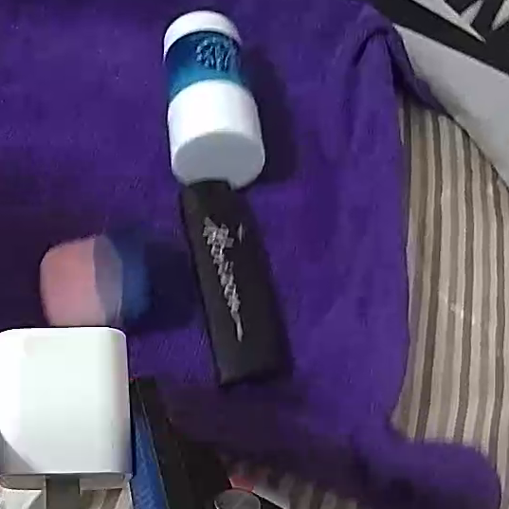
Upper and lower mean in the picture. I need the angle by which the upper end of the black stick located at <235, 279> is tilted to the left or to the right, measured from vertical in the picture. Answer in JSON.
{"direction": "left", "degrees": 13}
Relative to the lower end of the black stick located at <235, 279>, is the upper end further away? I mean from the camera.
Yes.
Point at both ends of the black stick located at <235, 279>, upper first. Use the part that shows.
<210, 177> and <256, 381>
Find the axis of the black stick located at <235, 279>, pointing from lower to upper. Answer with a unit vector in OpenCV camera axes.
x=-0.22, y=-0.85, z=0.48
